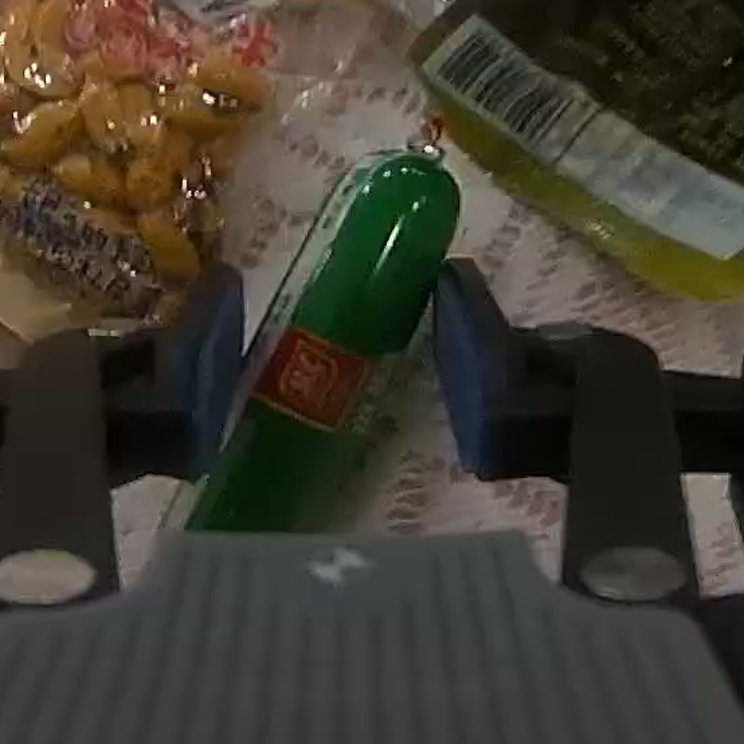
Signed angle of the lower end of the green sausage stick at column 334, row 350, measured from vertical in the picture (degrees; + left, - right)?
24

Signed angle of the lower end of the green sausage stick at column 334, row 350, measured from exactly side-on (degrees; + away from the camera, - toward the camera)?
7

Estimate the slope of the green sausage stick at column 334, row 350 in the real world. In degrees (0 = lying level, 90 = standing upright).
10 degrees

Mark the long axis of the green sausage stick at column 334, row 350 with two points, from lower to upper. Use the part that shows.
column 241, row 552 and column 423, row 144

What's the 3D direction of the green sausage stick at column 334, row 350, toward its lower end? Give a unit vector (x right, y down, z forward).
[-0.40, 0.91, 0.11]

